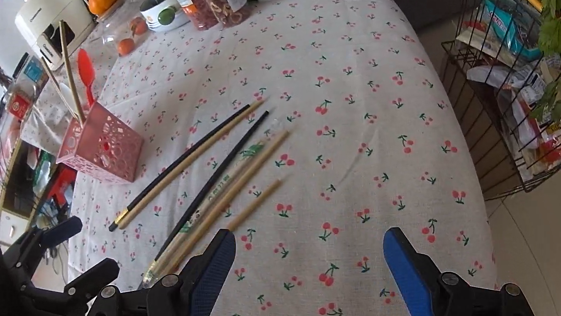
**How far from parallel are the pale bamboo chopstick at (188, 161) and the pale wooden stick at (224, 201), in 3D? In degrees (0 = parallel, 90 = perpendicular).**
12°.

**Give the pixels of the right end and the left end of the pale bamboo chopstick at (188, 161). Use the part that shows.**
(264, 100) and (119, 228)

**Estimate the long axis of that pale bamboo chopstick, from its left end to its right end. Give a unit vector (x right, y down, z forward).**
x=0.80, y=-0.61, z=0.02

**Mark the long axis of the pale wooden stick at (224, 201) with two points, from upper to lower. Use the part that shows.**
(287, 130) and (166, 273)

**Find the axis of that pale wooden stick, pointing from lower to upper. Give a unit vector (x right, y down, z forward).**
x=0.66, y=-0.74, z=0.12

